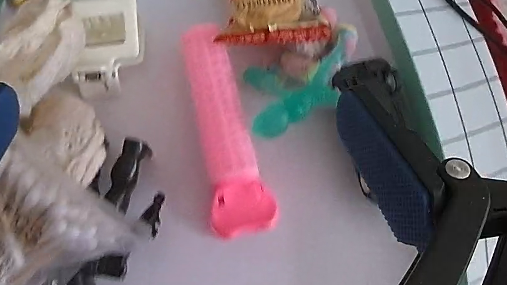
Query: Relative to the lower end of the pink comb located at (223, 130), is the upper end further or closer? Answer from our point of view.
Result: Further.
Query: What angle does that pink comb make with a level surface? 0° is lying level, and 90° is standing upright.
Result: 2 deg.
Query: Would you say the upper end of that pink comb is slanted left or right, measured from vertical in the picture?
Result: Left.
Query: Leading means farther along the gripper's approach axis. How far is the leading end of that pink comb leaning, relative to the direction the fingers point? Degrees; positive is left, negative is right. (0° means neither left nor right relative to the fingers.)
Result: 12
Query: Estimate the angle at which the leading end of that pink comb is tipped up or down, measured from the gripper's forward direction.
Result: Up by 32 deg.
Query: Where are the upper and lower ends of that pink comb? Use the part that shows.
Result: (196, 25) and (250, 234)
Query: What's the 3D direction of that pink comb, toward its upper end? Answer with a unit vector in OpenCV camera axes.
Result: (-0.28, -0.93, 0.26)
